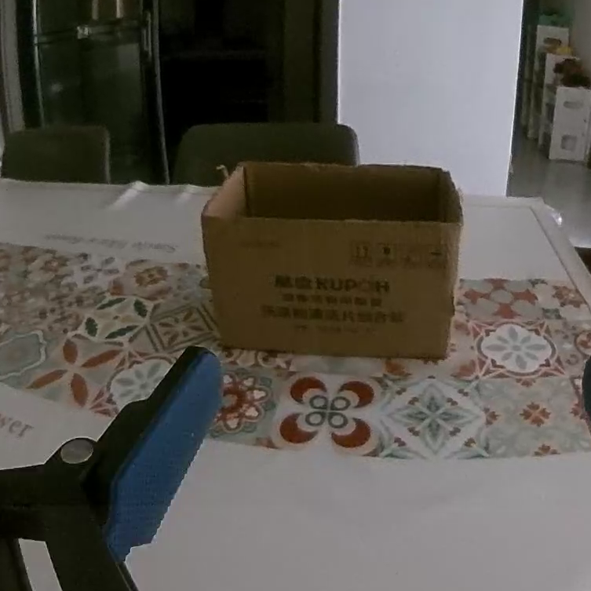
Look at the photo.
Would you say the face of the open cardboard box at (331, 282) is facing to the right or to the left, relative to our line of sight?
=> left
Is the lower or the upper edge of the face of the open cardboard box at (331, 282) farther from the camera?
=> lower
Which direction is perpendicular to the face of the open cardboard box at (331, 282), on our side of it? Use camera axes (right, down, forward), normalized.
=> (-0.18, 0.56, -0.81)
